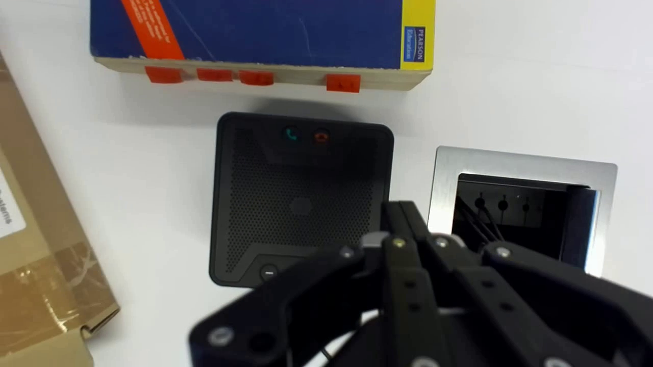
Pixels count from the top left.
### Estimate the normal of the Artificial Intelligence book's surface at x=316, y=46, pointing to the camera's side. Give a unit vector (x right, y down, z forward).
[0.03, 0.06, -1.00]

